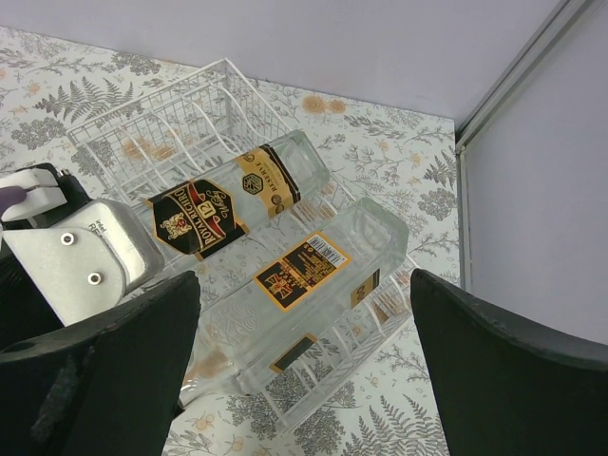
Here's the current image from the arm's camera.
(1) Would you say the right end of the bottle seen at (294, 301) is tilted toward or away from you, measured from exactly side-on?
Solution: Away.
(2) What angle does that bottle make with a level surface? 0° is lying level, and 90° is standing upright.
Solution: 1 degree.
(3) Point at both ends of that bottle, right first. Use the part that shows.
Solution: (396, 214) and (180, 397)
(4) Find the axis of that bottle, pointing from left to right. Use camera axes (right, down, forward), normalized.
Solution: x=0.74, y=-0.56, z=0.37
